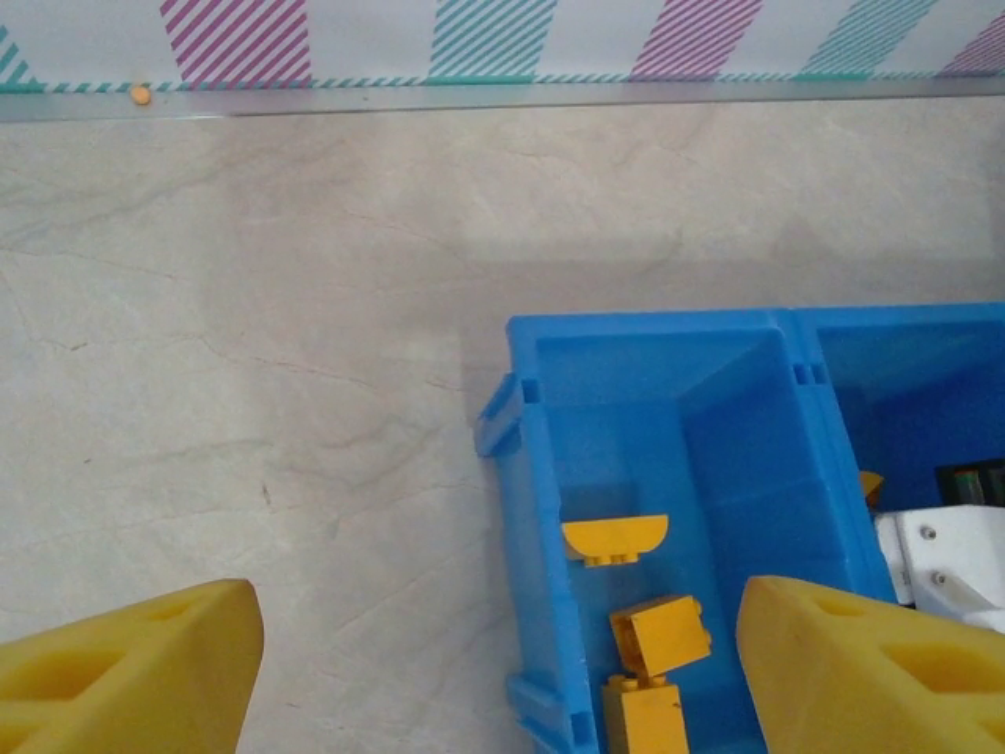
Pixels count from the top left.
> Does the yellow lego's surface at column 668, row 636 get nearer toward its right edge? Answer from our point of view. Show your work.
Normal (right, down, forward): x=0.25, y=-0.29, z=-0.92
Result: no
